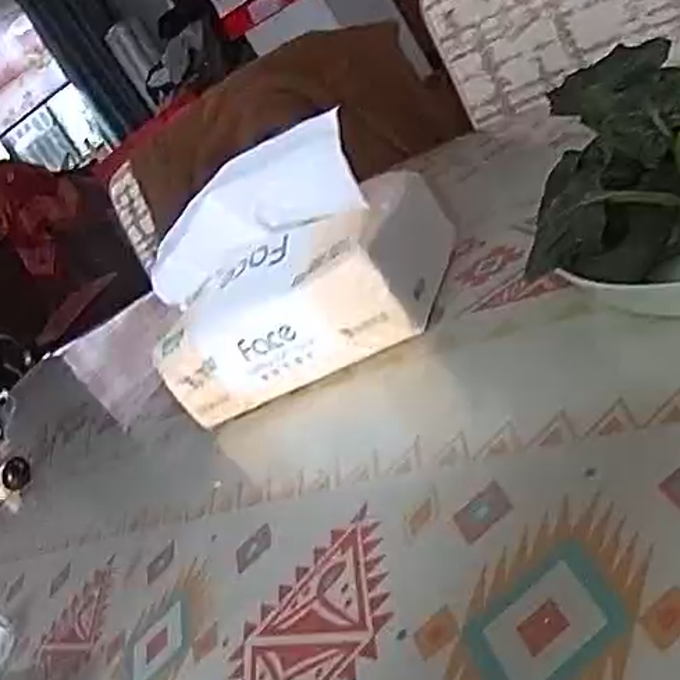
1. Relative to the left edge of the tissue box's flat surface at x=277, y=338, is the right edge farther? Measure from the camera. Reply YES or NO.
NO
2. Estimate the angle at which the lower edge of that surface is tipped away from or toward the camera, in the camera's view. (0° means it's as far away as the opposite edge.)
away from the camera by 35 deg
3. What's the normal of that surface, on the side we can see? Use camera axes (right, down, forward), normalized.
(-0.31, 0.54, -0.78)
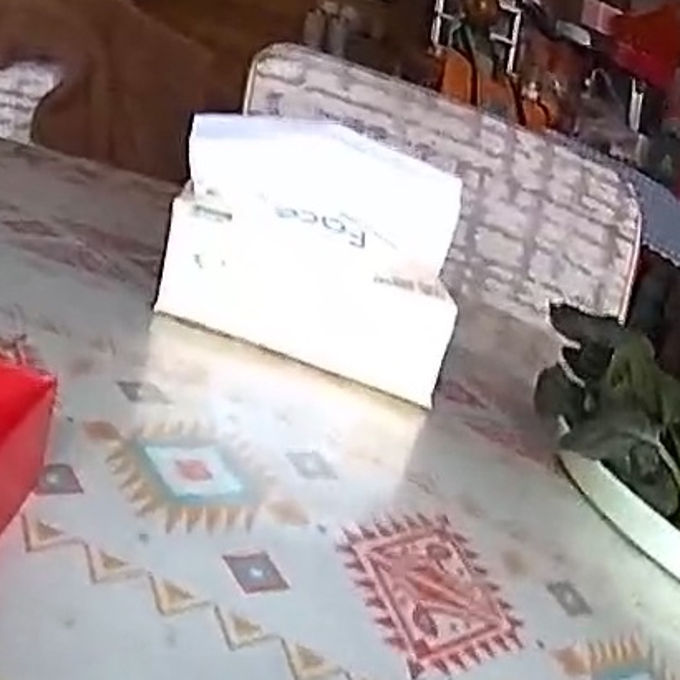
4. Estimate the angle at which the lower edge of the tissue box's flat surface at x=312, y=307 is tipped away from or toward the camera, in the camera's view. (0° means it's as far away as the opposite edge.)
away from the camera by 15 deg
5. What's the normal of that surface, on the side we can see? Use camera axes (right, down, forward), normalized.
(0.04, 0.29, -0.96)
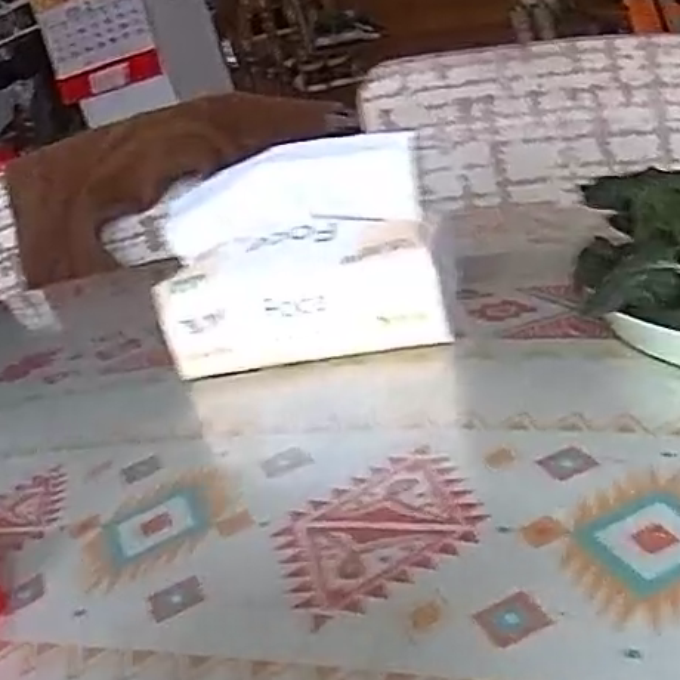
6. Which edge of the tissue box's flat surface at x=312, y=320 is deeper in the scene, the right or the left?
the left edge
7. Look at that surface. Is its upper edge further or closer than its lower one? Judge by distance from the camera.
closer
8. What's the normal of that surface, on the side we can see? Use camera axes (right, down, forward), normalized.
(-0.18, 0.34, -0.92)
